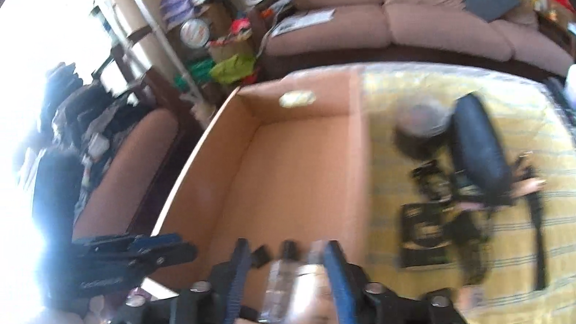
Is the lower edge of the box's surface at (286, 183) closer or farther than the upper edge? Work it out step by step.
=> Normal (right, down, forward): (-0.31, -0.64, -0.70)
Result: closer
